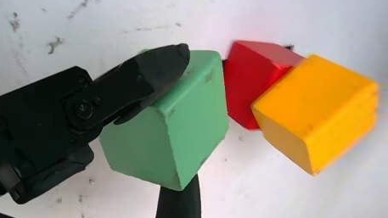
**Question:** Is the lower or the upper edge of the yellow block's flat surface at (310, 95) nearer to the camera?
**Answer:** lower

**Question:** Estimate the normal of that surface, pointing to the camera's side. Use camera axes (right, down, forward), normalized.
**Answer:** [-0.33, -0.58, -0.74]

